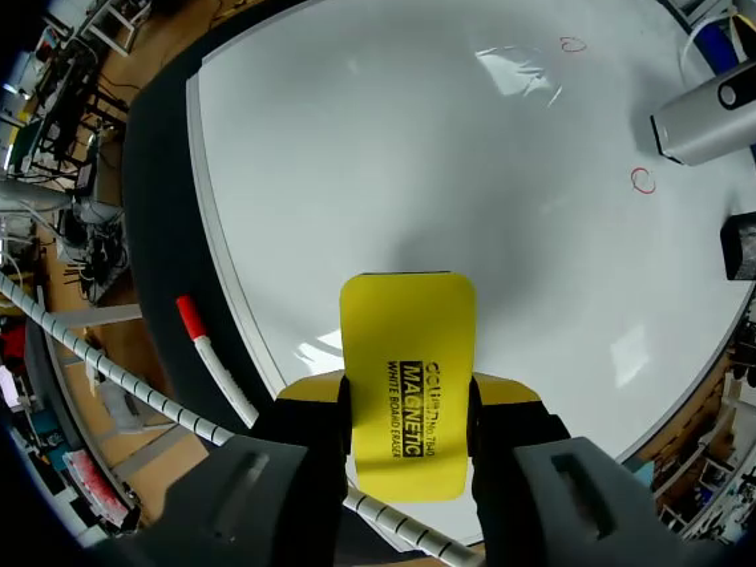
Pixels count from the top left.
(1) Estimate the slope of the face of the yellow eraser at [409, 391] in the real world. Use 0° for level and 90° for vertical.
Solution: 1°
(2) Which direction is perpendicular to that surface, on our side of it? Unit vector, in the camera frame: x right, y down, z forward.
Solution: (-0.11, 0.03, -0.99)
